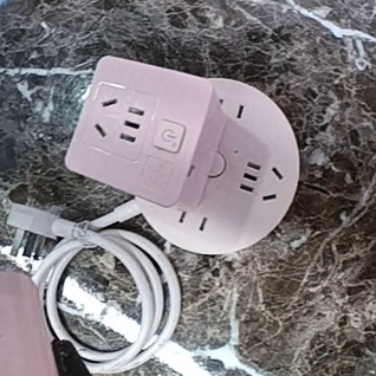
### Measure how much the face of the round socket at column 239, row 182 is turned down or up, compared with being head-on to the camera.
4 deg up

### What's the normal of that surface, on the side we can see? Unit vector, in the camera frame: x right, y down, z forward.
[-0.13, -0.06, -0.99]

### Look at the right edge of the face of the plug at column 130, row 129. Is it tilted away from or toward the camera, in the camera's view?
toward

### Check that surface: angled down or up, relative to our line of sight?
up

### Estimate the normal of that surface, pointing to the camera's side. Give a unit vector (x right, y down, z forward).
[-0.17, -0.07, -0.98]

